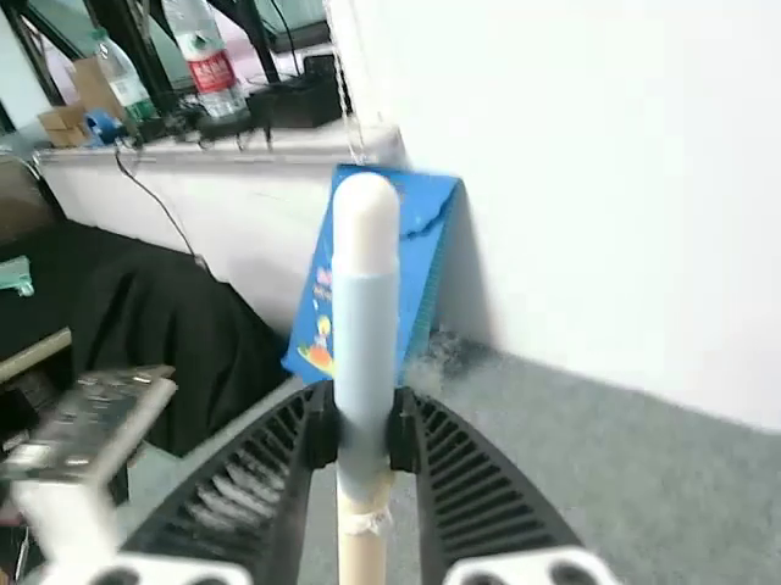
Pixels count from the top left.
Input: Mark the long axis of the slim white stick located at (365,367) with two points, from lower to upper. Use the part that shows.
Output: (361,584) and (367,172)
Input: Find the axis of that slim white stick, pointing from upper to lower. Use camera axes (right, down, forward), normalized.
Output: (-0.03, 0.90, 0.44)
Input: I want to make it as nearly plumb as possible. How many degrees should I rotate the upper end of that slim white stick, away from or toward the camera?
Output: turn it 3 degrees away from the camera
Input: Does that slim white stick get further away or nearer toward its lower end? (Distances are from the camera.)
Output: further away
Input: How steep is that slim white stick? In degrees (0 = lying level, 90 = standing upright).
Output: 70 degrees
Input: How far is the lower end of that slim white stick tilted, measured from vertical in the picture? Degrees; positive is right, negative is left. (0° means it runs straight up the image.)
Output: -1
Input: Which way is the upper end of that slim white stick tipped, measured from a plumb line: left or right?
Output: right
